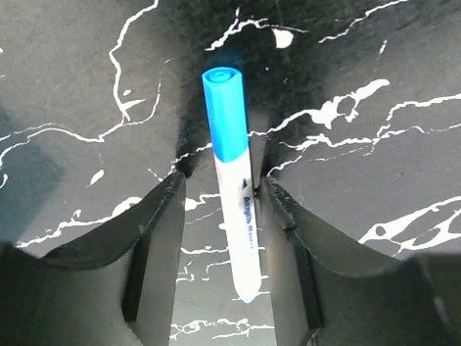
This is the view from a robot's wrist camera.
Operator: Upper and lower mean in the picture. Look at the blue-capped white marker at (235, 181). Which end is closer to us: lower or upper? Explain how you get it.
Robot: Ends: upper (221, 67); lower (249, 302)
Axis, lower to upper (right, down, forward): (-0.09, -0.72, -0.69)
Result: upper
